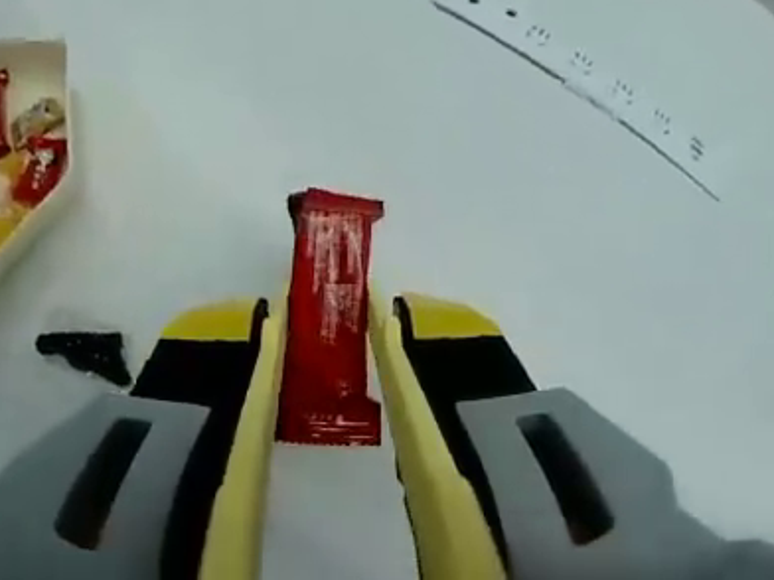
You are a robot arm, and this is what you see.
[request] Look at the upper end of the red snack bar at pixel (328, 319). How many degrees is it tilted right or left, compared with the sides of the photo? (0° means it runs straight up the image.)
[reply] 4° right
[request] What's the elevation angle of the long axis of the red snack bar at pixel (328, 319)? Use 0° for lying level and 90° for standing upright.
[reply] 6°
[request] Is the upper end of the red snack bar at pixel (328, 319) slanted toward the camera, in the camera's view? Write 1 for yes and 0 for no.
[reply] 0
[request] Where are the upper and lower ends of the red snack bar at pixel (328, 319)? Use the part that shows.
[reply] (335, 190) and (319, 445)
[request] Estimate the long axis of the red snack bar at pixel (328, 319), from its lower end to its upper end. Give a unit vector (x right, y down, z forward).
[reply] (-0.02, -0.94, 0.34)
